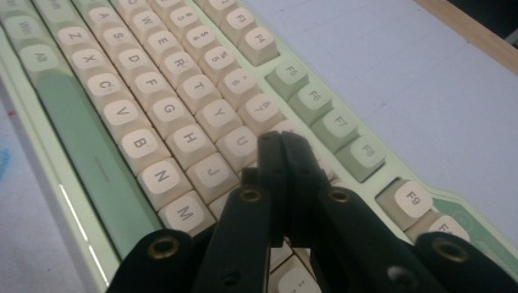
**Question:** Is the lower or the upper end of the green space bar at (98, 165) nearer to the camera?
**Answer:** Lower

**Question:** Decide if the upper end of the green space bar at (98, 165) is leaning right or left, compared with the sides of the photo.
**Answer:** Left

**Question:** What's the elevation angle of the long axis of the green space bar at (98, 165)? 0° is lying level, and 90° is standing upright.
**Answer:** 1 degree

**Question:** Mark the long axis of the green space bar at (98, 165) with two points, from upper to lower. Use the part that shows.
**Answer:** (50, 73) and (141, 246)

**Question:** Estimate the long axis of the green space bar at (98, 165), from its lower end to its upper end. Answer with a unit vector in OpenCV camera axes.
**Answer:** x=-0.59, y=-0.74, z=0.31

